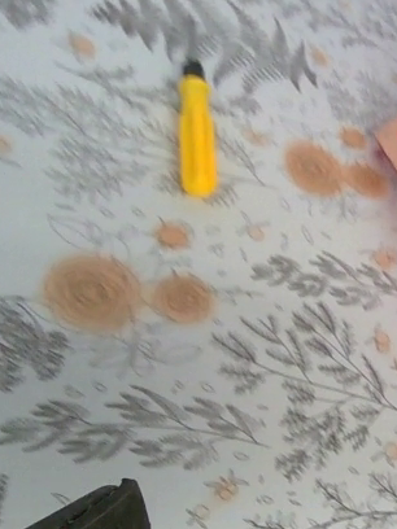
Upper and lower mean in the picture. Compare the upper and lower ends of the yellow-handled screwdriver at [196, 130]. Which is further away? the upper end
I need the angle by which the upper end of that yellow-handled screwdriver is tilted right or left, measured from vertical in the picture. left by 4 degrees
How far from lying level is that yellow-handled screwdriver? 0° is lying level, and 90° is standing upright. 2 degrees
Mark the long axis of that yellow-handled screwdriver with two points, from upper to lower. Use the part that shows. [191, 60] and [200, 196]
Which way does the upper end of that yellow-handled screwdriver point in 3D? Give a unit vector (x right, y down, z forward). (-0.04, -0.88, 0.48)
